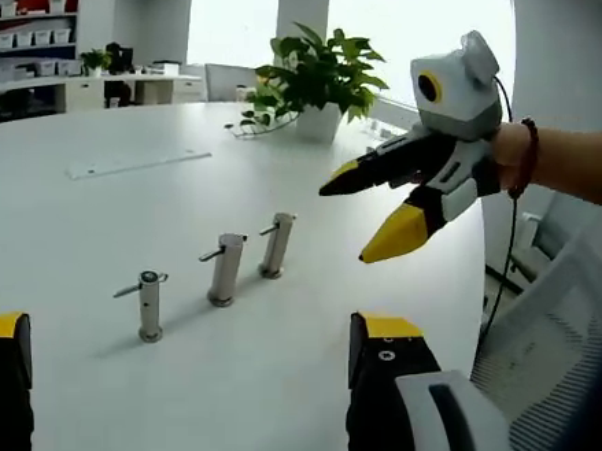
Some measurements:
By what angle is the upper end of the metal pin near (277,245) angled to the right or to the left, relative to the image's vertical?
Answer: 14° right
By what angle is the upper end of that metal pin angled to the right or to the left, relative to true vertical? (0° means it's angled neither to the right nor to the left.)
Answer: 2° left
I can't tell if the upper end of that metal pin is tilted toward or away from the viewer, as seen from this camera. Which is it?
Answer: toward
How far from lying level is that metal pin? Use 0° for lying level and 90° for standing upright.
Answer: 88°
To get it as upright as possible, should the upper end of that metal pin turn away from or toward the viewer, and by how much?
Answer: 0°
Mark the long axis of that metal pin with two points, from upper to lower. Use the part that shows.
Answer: (284,212) and (268,278)
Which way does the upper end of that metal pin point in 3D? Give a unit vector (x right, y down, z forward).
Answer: x=0.22, y=-0.85, z=-0.48
